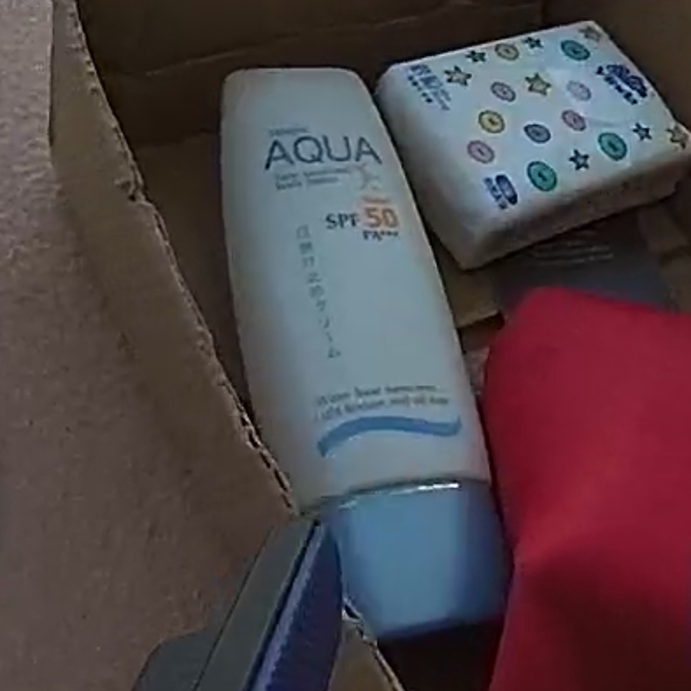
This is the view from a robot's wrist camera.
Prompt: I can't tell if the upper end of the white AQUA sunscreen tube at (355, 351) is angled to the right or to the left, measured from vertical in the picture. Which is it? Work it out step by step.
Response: Ends: upper (279, 60); lower (442, 640)
Result: to the left

